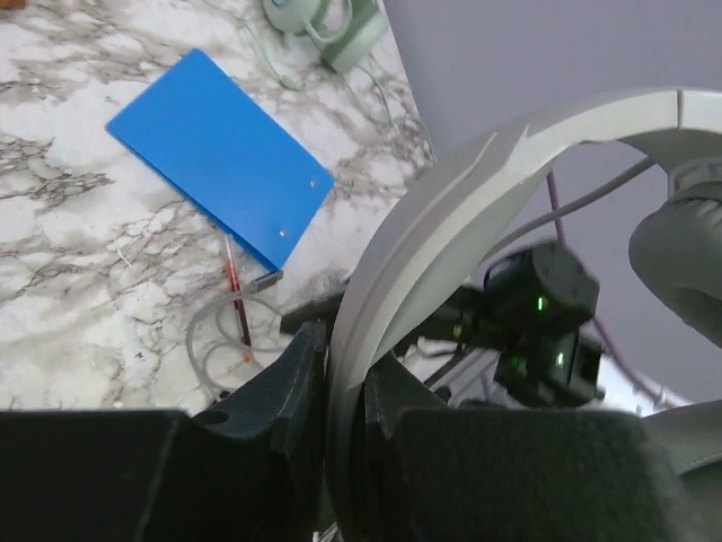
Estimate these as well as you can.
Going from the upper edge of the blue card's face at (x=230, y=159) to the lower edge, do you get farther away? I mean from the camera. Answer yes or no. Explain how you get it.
Normal (right, down, forward): [0.63, -0.22, -0.75]
Result: no
